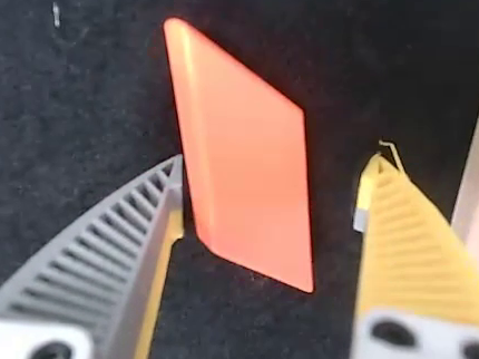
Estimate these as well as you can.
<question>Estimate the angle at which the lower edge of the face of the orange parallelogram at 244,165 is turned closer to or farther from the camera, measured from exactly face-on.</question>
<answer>35 deg farther</answer>
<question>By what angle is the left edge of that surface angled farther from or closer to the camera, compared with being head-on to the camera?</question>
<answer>7 deg closer</answer>
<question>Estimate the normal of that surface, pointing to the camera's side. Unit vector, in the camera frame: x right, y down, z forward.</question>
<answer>x=0.09, y=0.59, z=-0.81</answer>
